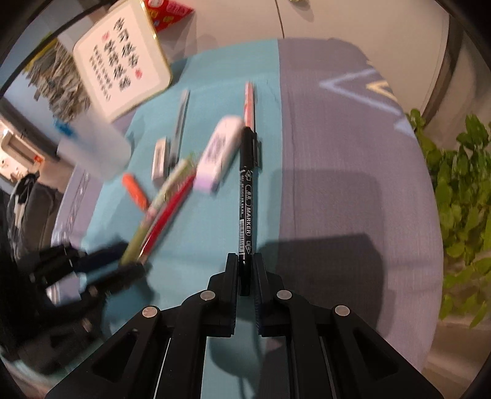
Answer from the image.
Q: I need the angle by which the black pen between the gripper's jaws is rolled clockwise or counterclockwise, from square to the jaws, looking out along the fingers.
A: Clockwise by 2°
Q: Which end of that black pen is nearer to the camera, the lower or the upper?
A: The lower end
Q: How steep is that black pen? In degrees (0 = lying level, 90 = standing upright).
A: 2°
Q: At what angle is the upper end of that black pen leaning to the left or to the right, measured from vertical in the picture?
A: To the right by 1°
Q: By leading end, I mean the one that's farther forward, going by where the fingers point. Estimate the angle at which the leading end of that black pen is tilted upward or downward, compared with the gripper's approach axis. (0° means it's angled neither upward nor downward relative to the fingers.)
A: Upward by 57°
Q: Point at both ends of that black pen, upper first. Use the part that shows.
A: (248, 126) and (244, 296)
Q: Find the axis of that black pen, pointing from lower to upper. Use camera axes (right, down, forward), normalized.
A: (0.02, -0.93, 0.37)
